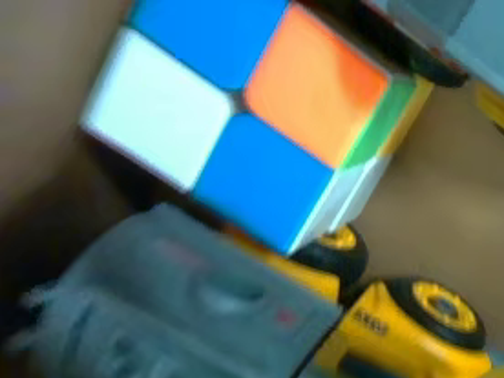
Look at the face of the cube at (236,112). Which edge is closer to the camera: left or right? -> Right.
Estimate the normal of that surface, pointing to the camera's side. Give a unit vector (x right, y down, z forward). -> (-0.44, 0.17, -0.88)
